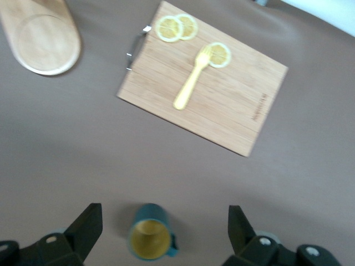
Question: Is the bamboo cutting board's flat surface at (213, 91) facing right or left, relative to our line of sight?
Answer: Right

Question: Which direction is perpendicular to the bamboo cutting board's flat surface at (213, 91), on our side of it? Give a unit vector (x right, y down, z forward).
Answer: [0.11, 0.02, -0.99]

